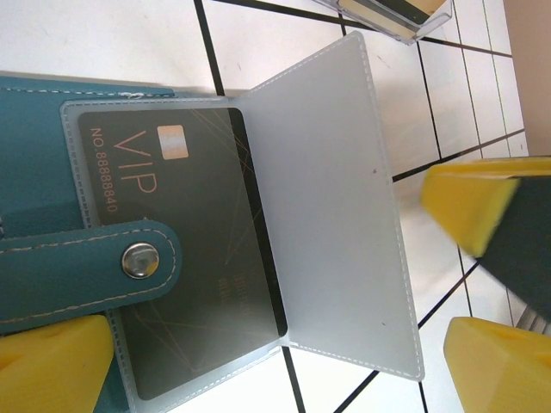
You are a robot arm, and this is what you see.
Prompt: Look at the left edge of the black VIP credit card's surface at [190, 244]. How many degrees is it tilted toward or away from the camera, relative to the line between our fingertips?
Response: 40° toward.

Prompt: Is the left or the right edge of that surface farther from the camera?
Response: Right.

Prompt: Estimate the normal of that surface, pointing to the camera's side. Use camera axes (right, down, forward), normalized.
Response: (0.64, -0.09, -0.76)

